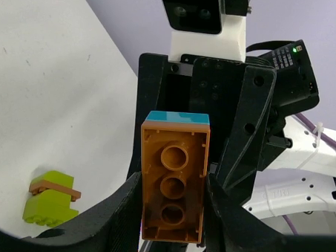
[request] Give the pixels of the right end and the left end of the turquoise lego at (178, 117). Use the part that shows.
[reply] (209, 119) and (146, 115)
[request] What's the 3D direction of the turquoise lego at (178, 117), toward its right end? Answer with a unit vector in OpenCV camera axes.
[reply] [0.99, 0.07, -0.08]
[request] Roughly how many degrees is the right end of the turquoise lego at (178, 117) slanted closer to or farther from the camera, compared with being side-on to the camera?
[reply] 3 degrees closer.
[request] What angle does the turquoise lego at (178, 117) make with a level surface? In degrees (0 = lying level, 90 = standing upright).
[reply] 53 degrees.
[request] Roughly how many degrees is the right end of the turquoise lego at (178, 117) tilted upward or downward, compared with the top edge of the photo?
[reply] 4 degrees down.
